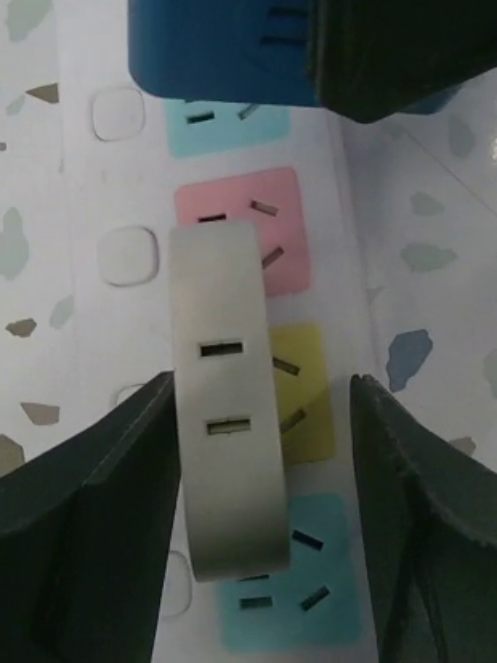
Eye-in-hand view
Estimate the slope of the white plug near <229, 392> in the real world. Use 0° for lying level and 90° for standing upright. 10 degrees
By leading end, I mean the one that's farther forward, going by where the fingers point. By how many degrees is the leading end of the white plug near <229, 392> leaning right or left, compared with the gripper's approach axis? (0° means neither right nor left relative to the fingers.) 6 degrees left
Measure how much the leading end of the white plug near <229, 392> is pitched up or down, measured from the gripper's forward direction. 22 degrees up
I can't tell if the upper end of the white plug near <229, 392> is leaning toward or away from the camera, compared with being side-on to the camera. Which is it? away from the camera
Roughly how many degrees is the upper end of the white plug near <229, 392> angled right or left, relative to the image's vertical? 4 degrees left
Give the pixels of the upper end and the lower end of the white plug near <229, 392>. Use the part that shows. <219, 222> and <241, 577>
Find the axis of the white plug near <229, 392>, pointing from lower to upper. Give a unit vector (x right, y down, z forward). [-0.08, -0.96, 0.28]
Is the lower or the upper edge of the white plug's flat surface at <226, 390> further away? the upper edge
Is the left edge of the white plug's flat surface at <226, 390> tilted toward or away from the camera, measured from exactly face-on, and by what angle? 1 degree toward the camera
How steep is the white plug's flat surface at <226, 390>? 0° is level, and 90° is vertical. 19 degrees
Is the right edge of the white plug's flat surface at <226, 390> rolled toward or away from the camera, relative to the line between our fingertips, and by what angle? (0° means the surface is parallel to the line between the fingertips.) 6 degrees away from the camera
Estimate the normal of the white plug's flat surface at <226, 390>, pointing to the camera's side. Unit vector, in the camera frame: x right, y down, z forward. [0.04, -0.29, -0.96]
